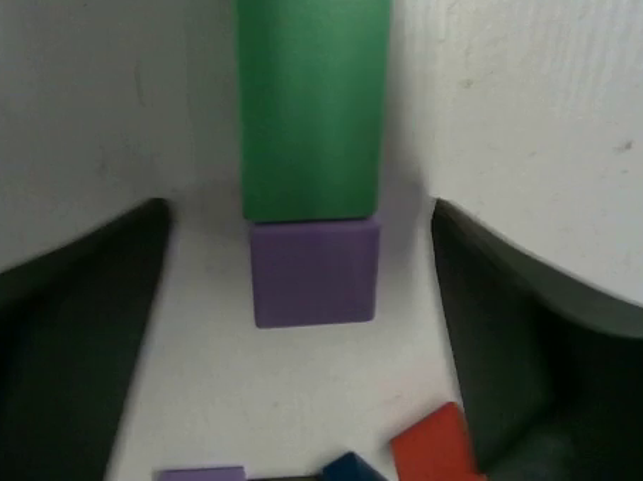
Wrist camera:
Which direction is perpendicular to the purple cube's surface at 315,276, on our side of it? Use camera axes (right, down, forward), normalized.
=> [0.11, 0.56, -0.82]
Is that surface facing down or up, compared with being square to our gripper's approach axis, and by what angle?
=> 26 degrees up
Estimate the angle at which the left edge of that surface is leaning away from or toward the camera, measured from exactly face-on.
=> 8 degrees toward the camera
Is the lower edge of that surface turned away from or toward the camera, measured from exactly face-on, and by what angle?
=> 38 degrees away from the camera
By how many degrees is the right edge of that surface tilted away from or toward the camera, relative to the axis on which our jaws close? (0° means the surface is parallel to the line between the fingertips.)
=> 7 degrees away from the camera
